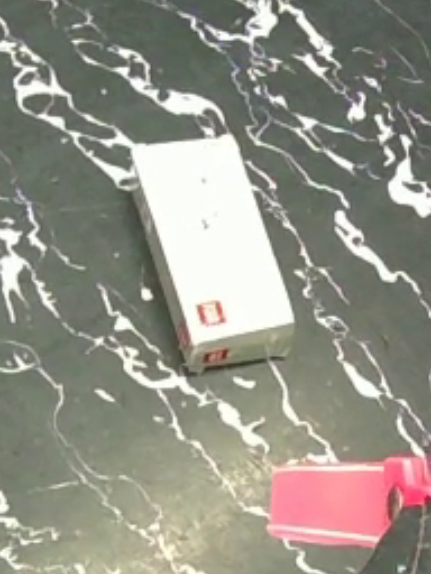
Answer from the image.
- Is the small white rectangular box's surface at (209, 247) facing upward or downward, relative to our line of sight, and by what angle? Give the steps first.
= Normal (right, down, forward): (0.12, -0.42, -0.90)
Result: 27 degrees upward.
